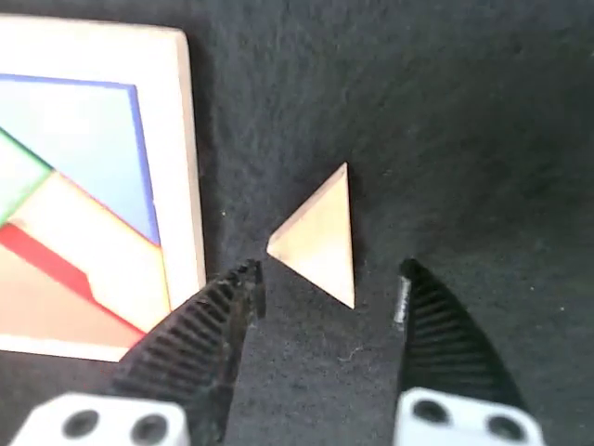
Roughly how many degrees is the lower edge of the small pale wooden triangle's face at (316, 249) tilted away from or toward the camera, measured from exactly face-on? 43 deg away from the camera
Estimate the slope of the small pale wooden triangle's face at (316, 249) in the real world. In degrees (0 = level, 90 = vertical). 3 deg
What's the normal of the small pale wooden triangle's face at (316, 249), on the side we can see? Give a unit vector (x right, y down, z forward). (-0.02, 0.63, -0.77)
